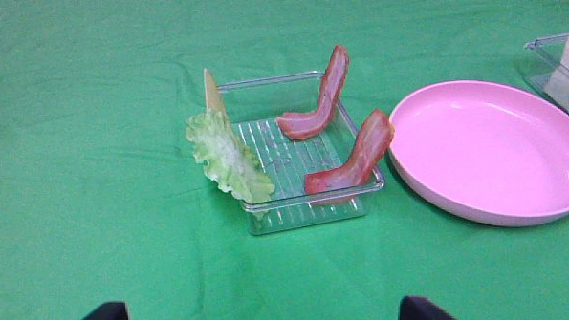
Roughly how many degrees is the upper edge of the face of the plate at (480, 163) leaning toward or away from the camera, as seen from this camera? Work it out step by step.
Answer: Normal (right, down, forward): x=0.02, y=-0.71, z=-0.70
Result: away by 47°
